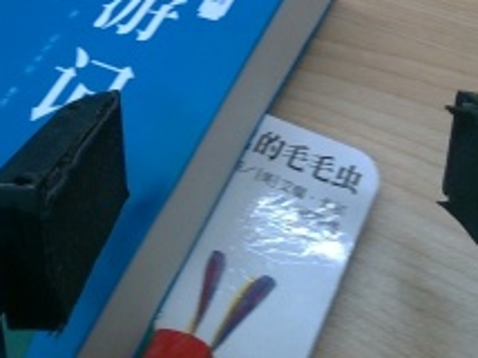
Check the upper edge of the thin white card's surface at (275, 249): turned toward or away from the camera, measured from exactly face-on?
away
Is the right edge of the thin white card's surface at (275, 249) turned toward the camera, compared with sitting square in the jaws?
yep
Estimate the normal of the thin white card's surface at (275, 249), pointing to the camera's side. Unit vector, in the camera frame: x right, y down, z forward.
x=-0.18, y=-0.37, z=-0.91
